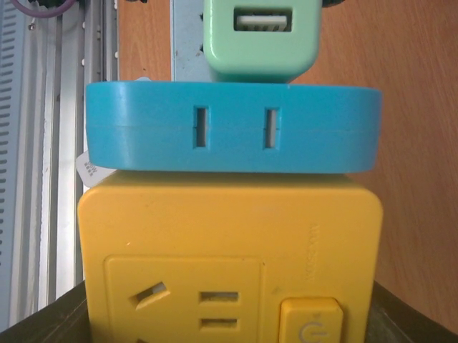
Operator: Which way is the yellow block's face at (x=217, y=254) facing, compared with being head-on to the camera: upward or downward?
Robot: Down.
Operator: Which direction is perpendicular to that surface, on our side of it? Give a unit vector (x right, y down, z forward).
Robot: x=0.03, y=0.21, z=-0.98
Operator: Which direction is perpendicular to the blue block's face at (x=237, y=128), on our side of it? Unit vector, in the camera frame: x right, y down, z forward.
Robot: x=0.03, y=0.20, z=-0.98
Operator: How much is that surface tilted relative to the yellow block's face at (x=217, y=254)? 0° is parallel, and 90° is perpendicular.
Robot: 1 degree.
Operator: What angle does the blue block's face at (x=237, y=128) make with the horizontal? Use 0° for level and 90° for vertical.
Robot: 24 degrees.
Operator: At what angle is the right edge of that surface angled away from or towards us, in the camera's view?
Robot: 4 degrees away.
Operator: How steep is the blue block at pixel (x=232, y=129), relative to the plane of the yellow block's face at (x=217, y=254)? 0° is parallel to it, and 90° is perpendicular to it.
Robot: 0 degrees.
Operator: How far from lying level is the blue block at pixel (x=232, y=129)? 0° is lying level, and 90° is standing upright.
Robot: 11 degrees.
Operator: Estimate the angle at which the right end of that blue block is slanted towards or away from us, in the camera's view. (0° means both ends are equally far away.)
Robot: 3 degrees away.
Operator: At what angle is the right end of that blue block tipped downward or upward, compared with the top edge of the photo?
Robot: 2 degrees down.
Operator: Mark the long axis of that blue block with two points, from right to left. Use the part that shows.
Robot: (x=379, y=134) and (x=86, y=124)
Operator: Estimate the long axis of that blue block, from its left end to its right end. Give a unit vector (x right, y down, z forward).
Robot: x=1.00, y=0.03, z=0.04
